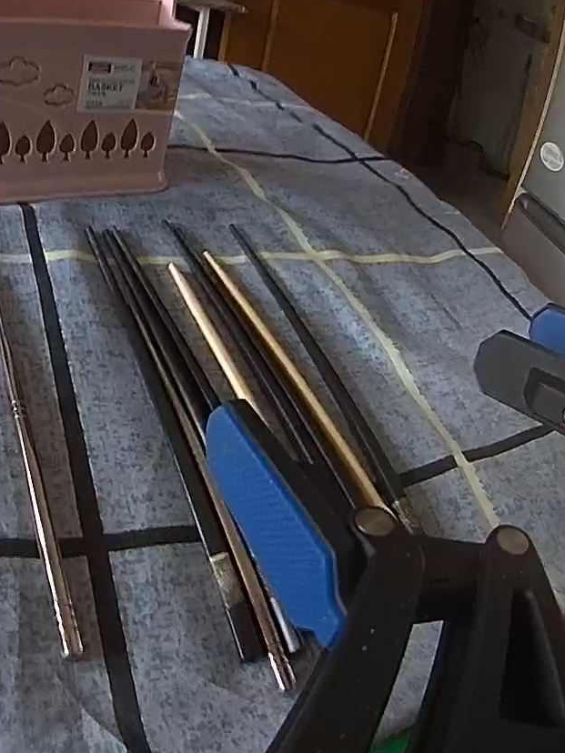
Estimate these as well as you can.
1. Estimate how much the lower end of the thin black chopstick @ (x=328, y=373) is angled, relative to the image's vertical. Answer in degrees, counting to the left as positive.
-30
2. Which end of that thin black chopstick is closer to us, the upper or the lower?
lower
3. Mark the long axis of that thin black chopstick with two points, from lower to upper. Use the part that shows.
(x=410, y=527) and (x=232, y=224)
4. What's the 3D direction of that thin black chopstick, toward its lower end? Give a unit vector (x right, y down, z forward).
x=0.40, y=0.72, z=-0.57
